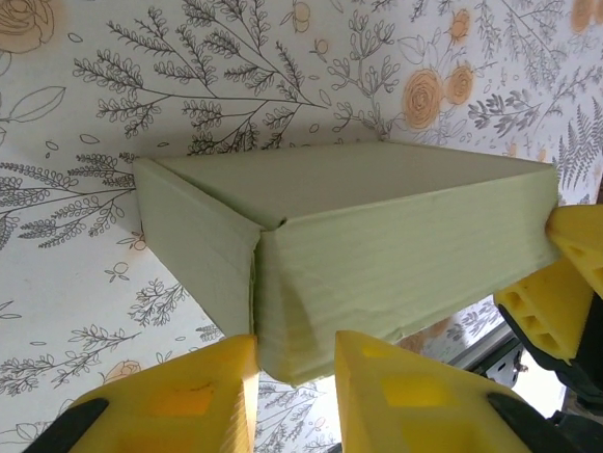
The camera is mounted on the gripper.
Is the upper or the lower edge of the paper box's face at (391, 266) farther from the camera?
The lower edge

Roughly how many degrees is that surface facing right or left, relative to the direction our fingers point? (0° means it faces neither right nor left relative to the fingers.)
37° right

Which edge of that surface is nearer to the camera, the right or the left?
The left edge

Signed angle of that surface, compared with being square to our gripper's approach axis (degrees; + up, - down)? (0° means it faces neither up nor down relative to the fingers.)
21

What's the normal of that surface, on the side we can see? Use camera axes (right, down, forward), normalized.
[0.59, 0.10, -0.80]

